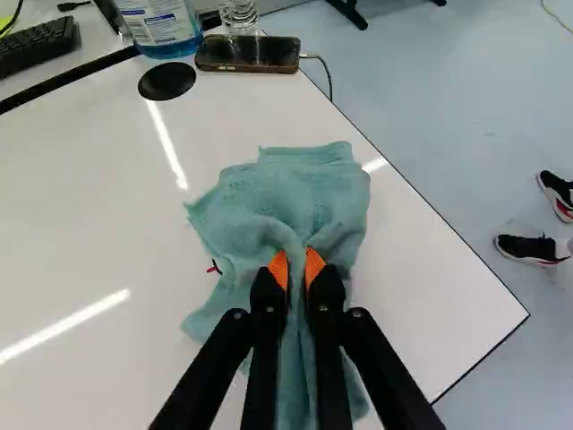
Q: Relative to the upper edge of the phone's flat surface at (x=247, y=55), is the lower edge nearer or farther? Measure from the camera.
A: Nearer.
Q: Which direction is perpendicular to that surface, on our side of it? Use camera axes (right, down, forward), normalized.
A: x=-0.04, y=-0.39, z=-0.92
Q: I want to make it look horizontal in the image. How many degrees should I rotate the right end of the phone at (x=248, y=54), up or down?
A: Turn it up by 2°.
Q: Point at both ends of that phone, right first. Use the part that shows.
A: (x=300, y=55) and (x=193, y=52)
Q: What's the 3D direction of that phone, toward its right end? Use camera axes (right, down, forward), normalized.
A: x=1.00, y=0.06, z=-0.07
